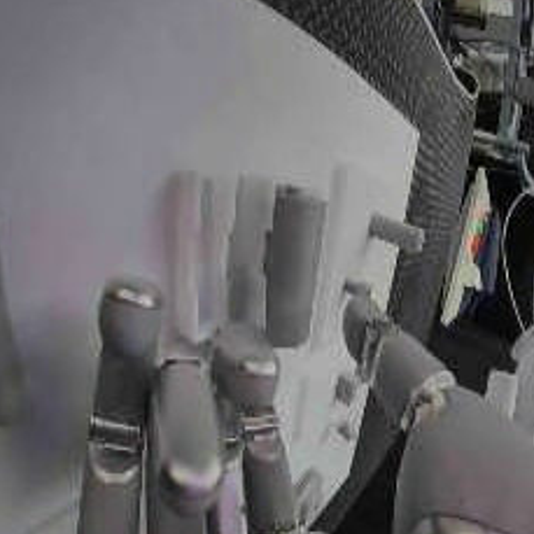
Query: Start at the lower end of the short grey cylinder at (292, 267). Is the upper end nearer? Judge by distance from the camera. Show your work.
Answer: Ends: upper (302, 188); lower (281, 345)
Axis, lower to upper (right, down, forward): (0.13, -0.96, -0.26)
Result: Yes.
